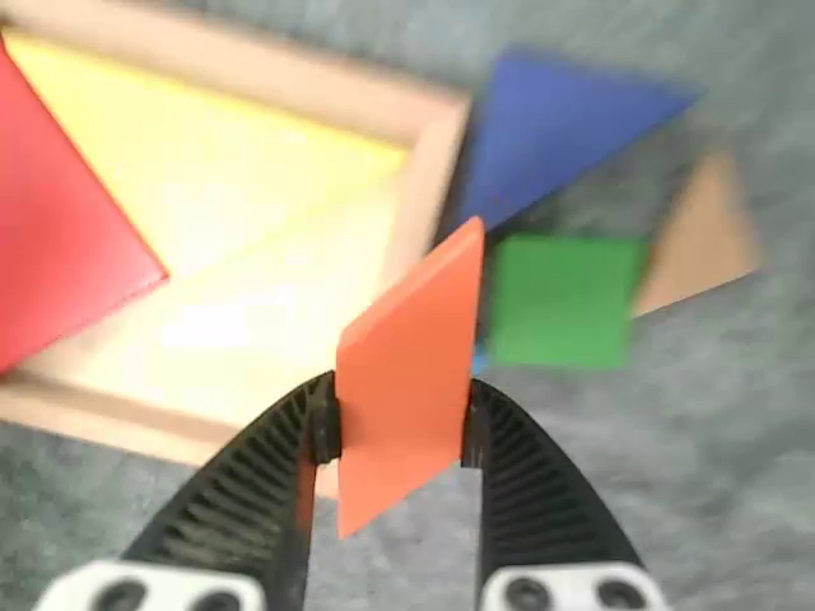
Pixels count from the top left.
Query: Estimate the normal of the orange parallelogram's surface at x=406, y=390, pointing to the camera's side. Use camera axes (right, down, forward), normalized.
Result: x=0.05, y=0.50, z=-0.87
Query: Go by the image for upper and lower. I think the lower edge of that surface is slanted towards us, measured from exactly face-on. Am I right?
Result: no
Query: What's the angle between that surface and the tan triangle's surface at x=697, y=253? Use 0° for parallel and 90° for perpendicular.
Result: 11°
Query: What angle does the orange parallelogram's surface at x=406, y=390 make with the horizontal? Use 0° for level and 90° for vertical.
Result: 11°
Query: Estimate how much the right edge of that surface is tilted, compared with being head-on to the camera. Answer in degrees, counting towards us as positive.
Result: -4
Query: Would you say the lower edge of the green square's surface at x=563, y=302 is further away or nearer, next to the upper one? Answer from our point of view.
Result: further away
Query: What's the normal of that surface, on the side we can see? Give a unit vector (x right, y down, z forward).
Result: x=-0.02, y=0.32, z=-0.95
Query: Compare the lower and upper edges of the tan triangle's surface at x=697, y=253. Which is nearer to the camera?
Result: the upper edge
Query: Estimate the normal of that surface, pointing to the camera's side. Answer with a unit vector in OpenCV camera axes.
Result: x=0.06, y=0.32, z=-0.94
